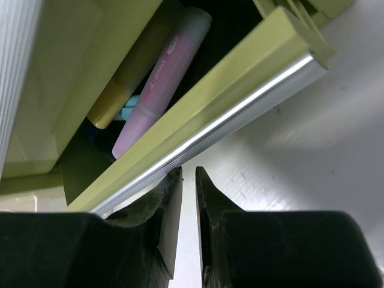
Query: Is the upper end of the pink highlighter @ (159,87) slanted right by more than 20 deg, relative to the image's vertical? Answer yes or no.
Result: yes
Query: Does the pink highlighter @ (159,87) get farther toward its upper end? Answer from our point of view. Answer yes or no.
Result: no
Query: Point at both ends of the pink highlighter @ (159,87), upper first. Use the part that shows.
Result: (205,11) and (117,159)
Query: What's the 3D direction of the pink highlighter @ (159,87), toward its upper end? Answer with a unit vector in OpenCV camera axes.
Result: (0.54, -0.80, -0.27)
